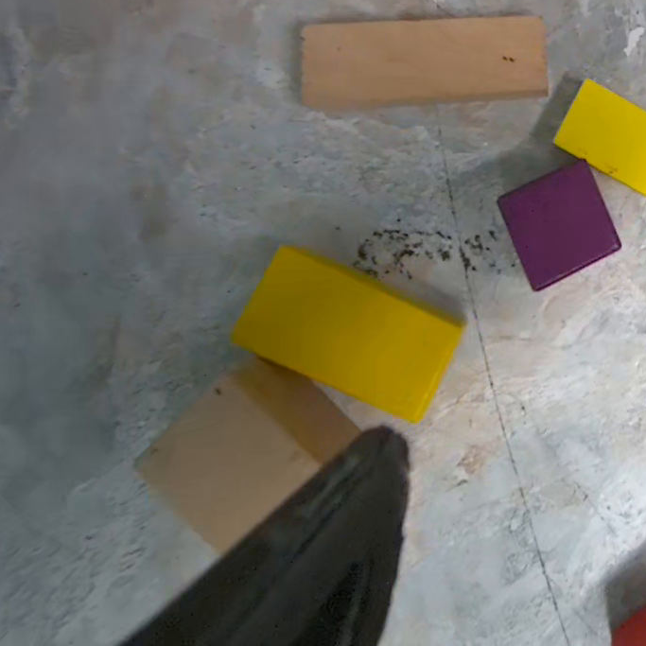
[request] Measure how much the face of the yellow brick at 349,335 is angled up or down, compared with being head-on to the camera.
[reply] down by 9 degrees
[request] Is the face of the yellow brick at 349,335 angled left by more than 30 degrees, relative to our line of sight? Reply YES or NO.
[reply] NO
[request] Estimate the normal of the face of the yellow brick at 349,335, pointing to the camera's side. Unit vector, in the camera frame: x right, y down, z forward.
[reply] (-0.34, 0.13, -0.93)
